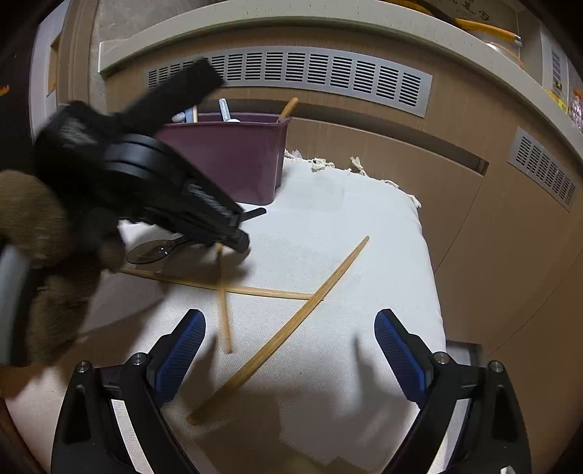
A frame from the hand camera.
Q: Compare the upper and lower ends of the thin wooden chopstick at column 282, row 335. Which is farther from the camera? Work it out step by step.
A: Ends: upper column 368, row 236; lower column 189, row 422
Axis, lower to upper (right, down, forward): (0.62, -0.47, 0.63)
Result: upper
